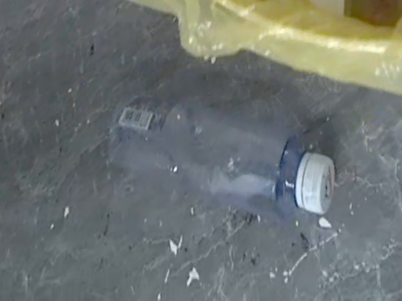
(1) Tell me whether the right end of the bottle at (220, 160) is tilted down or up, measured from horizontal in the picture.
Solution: down
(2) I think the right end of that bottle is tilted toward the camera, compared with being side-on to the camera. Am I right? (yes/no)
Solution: yes
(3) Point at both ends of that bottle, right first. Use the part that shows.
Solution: (333, 191) and (110, 130)
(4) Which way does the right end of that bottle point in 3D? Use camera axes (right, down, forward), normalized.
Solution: [0.87, 0.22, -0.44]
